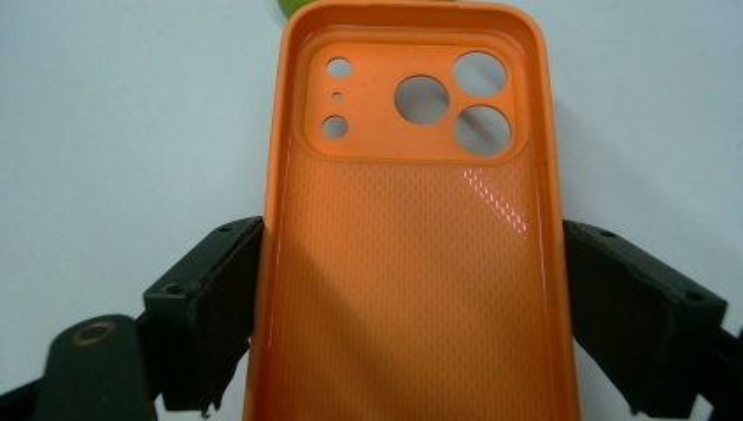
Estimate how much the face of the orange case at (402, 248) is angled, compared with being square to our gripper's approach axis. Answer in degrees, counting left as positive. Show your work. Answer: Normal (right, down, forward): x=-0.01, y=-0.23, z=-0.97
Fingers: x=-0.01, y=-0.29, z=0.96
Result: 1
